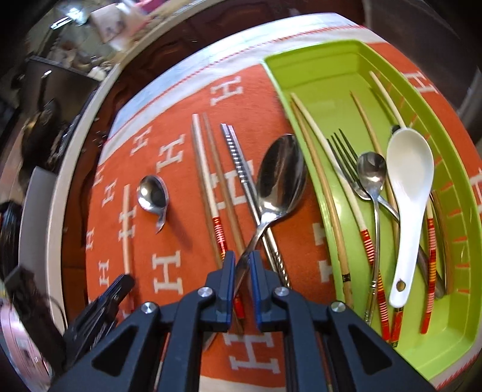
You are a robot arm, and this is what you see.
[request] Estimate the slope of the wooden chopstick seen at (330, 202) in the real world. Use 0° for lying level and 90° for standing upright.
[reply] 1 degree.
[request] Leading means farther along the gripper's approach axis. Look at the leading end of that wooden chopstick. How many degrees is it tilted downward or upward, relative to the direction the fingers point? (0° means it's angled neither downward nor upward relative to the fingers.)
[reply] Up by 54 degrees.
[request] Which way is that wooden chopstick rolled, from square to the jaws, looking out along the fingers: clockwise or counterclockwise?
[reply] CCW.
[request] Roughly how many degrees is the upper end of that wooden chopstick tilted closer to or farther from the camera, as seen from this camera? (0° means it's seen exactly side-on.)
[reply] Farther by 22 degrees.
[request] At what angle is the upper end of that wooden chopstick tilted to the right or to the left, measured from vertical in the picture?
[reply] Left by 16 degrees.
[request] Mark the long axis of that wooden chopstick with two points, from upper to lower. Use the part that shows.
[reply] (290, 101) and (349, 307)
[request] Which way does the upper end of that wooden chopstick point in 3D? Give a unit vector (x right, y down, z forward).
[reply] [-0.12, -0.91, 0.40]
